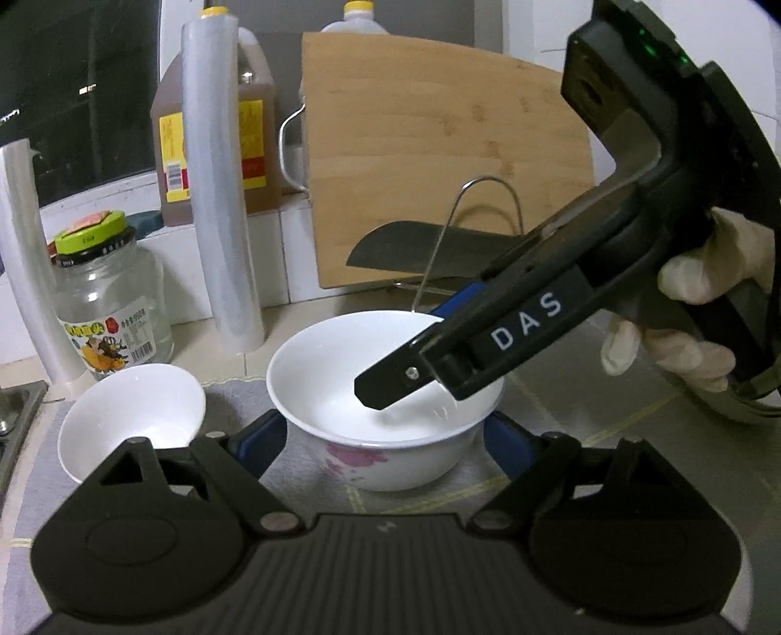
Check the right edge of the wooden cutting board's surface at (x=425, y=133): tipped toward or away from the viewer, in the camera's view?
away

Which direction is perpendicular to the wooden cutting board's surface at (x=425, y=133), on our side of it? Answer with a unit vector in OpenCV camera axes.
(0.33, 0.17, -0.93)

